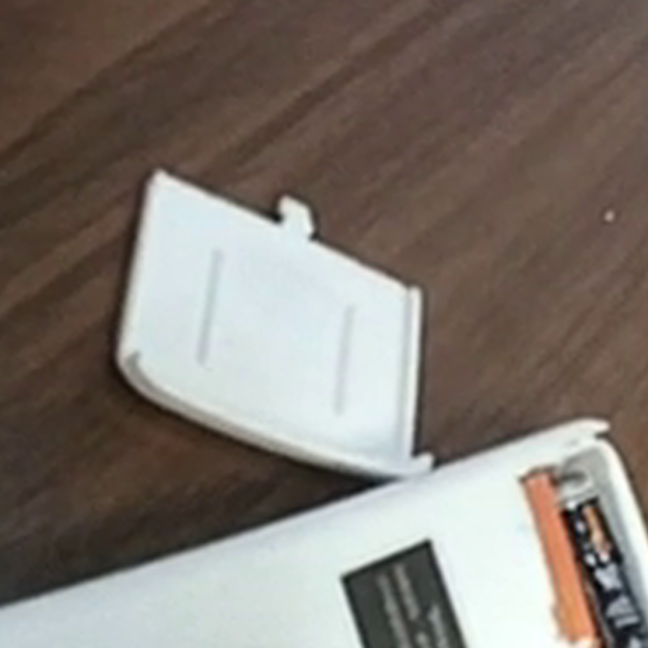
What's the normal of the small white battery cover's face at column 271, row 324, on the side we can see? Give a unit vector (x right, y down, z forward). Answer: [0.62, -0.33, -0.72]
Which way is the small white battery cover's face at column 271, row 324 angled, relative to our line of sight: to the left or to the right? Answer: To the right.
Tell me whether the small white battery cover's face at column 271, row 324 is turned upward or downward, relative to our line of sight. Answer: Upward.
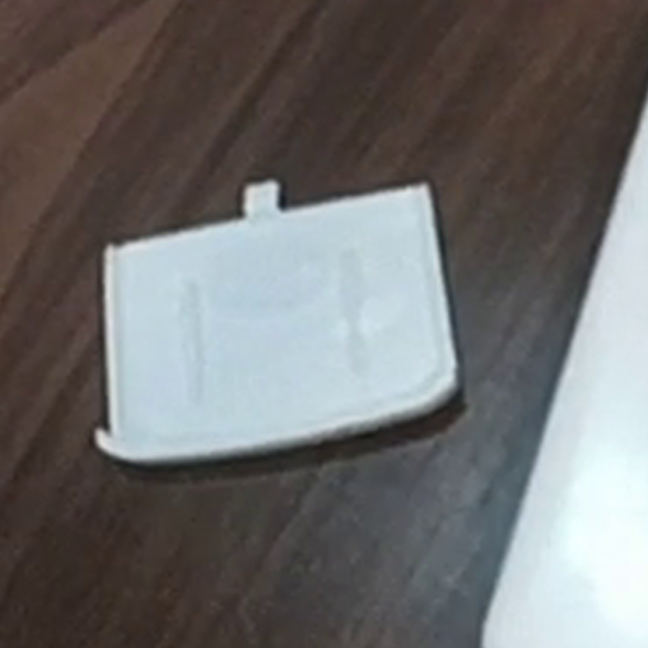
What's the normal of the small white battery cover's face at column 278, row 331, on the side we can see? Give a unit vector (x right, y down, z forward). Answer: [-0.26, -0.39, -0.88]
